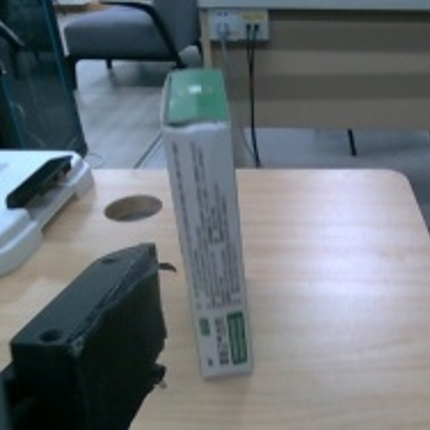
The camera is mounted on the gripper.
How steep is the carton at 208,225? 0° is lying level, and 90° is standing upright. 88°
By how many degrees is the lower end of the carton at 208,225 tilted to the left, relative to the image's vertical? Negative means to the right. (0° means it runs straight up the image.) -8
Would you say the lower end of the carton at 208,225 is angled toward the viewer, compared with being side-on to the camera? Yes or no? No
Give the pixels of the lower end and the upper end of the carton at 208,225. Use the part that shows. 228,376 and 187,69
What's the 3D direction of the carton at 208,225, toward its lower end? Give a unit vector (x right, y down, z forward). (0.10, 0.88, 0.46)
